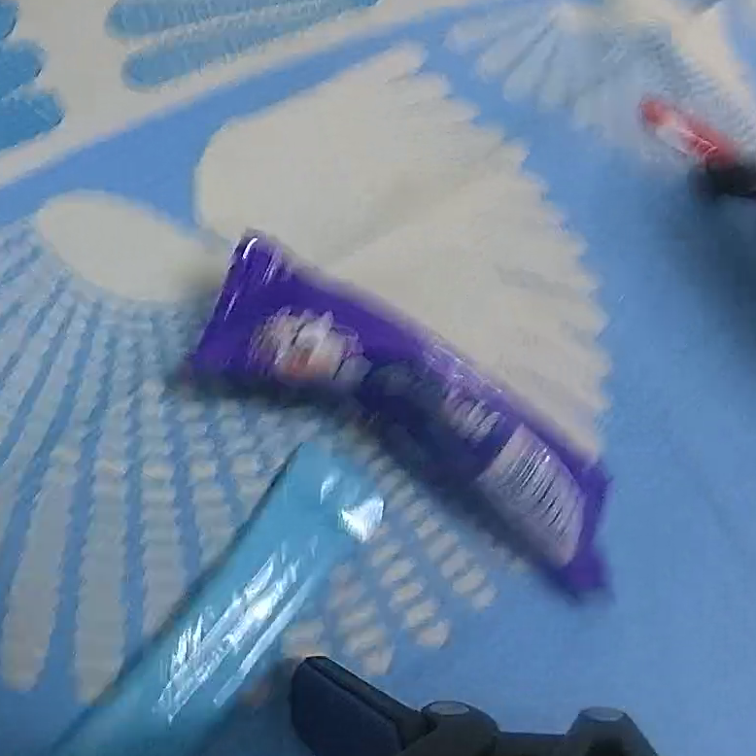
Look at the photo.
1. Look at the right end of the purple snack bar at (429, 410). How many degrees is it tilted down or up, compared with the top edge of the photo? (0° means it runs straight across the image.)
35 degrees down
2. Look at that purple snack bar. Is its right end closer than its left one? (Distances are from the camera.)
no
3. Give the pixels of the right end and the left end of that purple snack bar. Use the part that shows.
(624, 559) and (218, 278)
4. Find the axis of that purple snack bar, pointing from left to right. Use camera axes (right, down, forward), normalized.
x=0.84, y=0.53, z=0.14
